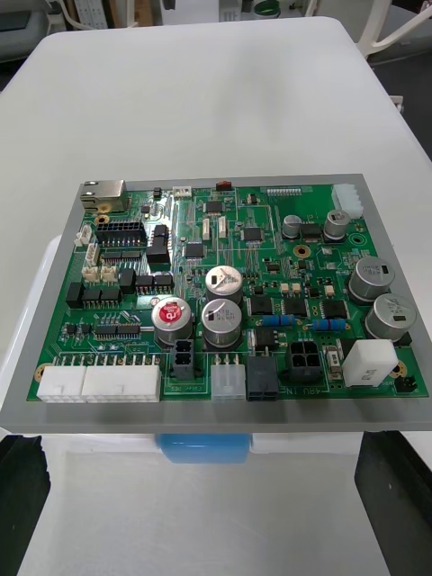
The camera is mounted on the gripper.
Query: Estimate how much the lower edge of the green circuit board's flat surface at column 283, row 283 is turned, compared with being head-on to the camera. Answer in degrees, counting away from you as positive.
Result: -38
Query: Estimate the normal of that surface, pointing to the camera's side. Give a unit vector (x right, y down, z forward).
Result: x=-0.05, y=-0.60, z=-0.80
